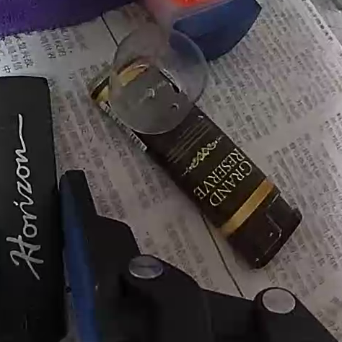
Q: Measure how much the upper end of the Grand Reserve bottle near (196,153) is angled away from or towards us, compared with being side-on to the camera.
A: Away by 1°
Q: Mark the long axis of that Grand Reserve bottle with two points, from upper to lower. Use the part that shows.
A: (106,57) and (281,250)
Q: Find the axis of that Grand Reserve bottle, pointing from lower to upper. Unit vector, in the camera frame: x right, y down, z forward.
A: x=-0.67, y=-0.74, z=0.02
